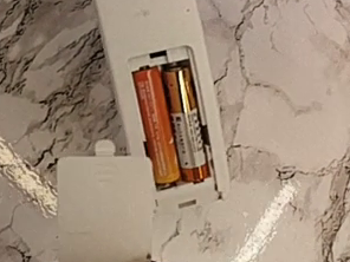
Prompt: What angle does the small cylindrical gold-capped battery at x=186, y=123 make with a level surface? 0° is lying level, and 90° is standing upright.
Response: 24°

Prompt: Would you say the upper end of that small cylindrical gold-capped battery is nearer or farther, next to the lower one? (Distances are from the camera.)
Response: nearer

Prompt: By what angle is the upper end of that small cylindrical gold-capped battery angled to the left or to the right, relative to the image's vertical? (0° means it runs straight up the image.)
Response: to the left by 11°

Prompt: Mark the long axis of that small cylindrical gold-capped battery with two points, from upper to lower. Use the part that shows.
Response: x=174, y=65 and x=197, y=182

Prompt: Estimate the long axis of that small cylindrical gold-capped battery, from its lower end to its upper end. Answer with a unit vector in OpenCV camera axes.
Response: [-0.19, -0.95, -0.24]

